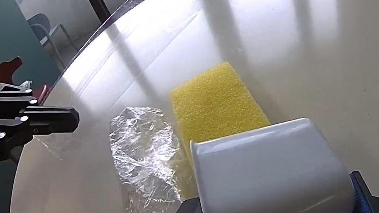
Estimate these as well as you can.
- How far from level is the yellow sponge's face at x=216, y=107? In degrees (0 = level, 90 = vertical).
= 1 degree
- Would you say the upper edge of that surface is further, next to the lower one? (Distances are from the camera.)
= yes
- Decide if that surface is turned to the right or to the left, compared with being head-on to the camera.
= left
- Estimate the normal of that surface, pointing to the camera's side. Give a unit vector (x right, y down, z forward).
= x=-0.42, y=-0.65, z=-0.64
